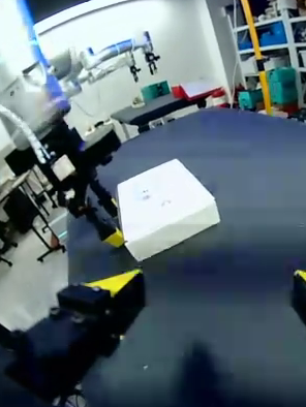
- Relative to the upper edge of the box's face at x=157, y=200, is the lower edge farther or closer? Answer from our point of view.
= Closer
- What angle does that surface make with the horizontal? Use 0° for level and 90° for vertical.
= 2°
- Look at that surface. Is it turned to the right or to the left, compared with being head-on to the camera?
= Left
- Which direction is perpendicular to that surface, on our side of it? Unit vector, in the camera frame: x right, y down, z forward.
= (-0.38, -0.75, -0.54)
